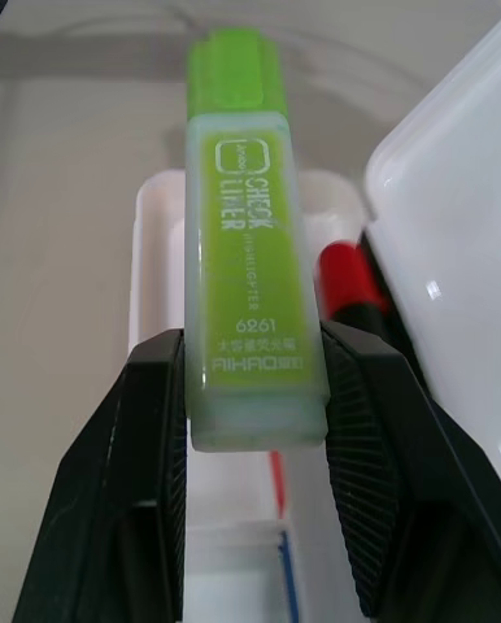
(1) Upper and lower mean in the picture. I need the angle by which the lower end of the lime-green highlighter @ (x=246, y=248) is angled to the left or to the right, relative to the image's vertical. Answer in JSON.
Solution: {"direction": "right", "degrees": 5}
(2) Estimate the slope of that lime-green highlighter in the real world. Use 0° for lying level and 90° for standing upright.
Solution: 7 degrees
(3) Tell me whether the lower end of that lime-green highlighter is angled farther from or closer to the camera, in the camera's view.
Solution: closer
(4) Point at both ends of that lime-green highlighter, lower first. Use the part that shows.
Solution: (x=263, y=449) and (x=227, y=29)
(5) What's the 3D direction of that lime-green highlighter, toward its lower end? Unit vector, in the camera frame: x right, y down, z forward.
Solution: [0.07, 0.86, -0.50]
